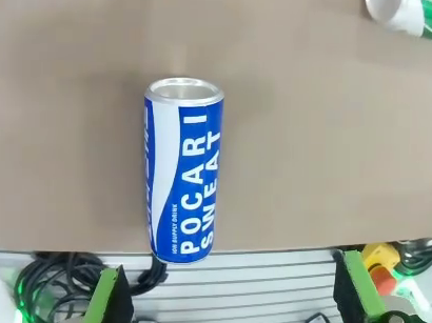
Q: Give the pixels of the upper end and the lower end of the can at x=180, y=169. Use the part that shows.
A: x=181, y=77 and x=180, y=262
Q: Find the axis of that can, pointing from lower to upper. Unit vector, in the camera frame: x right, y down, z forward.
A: [0.05, -0.88, -0.47]
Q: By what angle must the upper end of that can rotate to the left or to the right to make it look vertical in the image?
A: 0 degrees
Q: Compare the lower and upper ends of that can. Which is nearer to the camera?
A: upper
